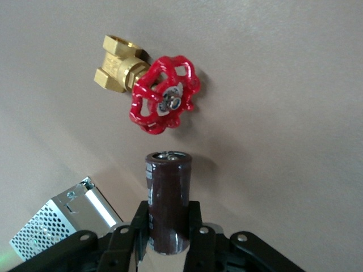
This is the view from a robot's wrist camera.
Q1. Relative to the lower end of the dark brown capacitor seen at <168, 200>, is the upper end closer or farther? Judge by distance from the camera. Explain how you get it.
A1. Ends: upper <168, 151>; lower <169, 254>
Axis, lower to upper (right, down, forward): x=0.00, y=-0.99, z=-0.12
Result: closer

